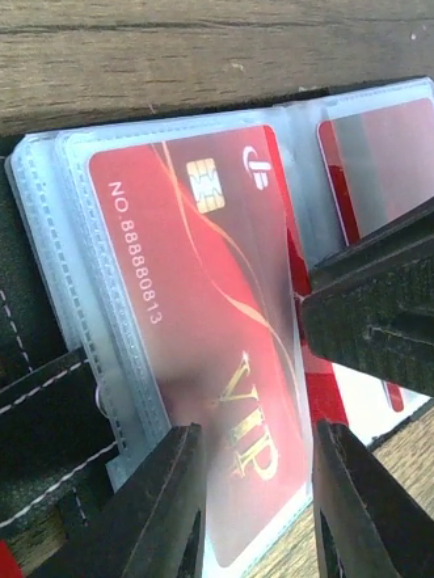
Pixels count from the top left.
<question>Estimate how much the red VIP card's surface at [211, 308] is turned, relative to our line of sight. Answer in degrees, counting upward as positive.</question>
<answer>1</answer>
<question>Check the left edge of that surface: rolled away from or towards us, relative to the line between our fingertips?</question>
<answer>towards us</answer>
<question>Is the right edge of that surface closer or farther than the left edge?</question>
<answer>farther</answer>
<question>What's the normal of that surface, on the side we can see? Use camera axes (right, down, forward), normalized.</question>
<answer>x=0.59, y=-0.05, z=-0.80</answer>
